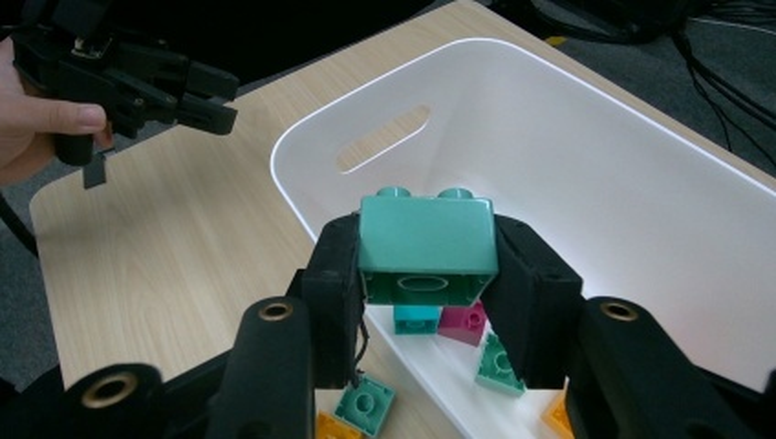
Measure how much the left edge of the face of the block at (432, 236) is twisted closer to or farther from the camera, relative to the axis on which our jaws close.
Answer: farther by 2 deg
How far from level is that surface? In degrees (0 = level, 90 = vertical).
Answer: 8 deg
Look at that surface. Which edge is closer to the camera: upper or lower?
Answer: lower
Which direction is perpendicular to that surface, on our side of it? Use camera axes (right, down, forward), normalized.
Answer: [-0.02, -0.44, -0.90]
